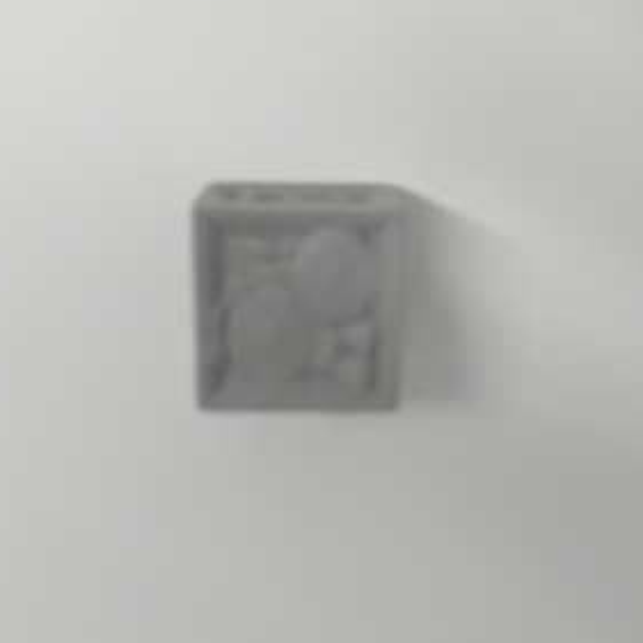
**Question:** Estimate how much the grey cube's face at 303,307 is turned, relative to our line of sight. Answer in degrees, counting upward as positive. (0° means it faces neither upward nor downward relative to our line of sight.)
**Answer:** -10

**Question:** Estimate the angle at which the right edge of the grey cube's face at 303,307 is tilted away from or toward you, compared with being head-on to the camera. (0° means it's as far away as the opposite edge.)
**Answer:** 0 deg

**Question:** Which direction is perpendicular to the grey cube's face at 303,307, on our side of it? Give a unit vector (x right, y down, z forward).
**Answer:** (0.01, 0.19, -0.98)

